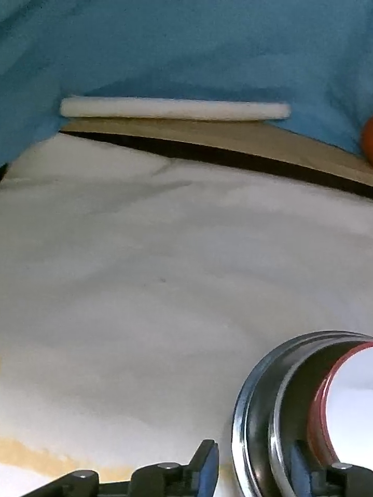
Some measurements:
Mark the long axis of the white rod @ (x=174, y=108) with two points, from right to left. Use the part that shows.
(x=289, y=118) and (x=60, y=112)
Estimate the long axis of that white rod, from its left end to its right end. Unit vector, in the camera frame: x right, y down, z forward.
[0.97, -0.05, 0.24]
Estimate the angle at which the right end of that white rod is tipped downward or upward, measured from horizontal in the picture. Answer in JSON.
{"direction": "down", "degrees": 1}
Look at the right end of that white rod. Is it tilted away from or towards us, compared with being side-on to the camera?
Away.
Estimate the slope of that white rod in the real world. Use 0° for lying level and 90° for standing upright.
1 deg.
